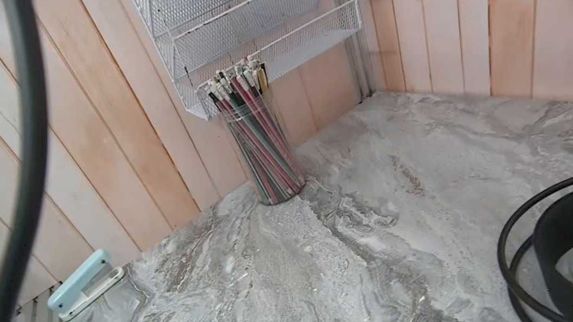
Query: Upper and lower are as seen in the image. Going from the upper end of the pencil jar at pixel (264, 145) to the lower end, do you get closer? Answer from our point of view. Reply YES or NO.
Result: NO
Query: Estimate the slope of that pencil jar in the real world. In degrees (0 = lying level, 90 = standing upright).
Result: 88 degrees
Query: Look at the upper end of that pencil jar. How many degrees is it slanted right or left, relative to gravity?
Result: 2 degrees right
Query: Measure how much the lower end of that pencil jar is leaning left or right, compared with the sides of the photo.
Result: 21 degrees right
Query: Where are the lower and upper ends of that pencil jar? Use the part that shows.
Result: (285, 200) and (241, 85)
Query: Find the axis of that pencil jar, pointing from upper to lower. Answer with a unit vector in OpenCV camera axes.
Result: (0.33, 0.86, 0.38)
